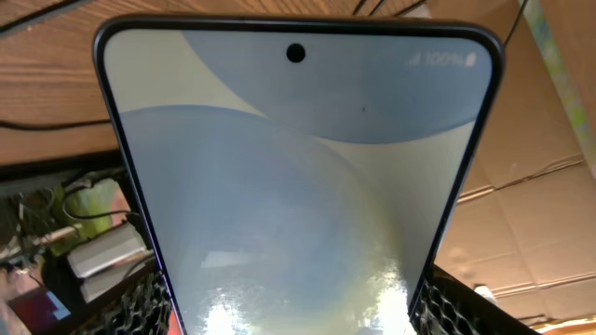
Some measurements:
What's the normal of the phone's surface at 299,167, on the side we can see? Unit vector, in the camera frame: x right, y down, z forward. x=-0.04, y=0.49, z=-0.87
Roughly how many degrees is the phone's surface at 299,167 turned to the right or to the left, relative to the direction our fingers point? 2 deg left
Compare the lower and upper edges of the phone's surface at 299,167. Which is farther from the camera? lower
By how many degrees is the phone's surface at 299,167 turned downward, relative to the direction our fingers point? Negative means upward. 3
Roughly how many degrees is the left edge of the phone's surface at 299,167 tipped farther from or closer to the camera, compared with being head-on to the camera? 2 deg farther
